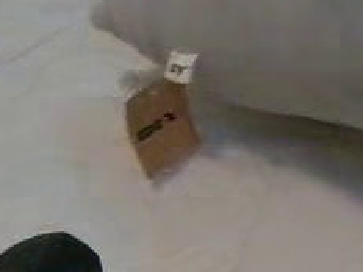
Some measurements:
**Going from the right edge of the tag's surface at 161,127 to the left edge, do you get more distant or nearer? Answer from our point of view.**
Nearer

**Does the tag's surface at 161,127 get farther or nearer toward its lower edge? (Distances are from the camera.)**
Farther

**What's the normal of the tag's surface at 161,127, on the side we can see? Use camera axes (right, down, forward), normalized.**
x=0.63, y=0.23, z=-0.74

